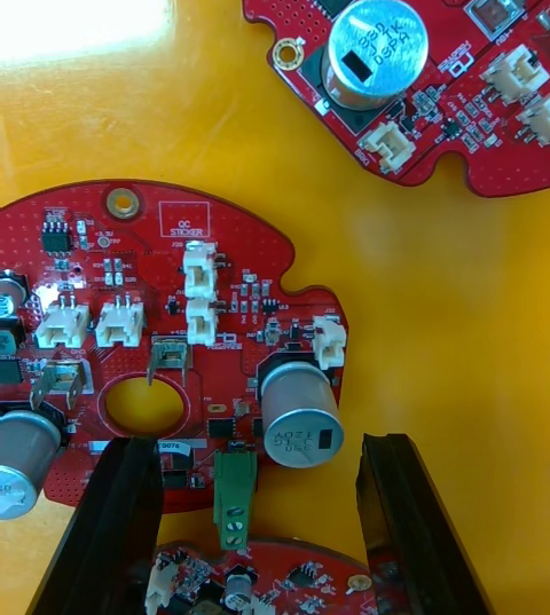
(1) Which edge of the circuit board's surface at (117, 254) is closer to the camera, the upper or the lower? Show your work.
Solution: Normal (right, down, forward): (0.09, 0.54, -0.84)
Result: The upper edge
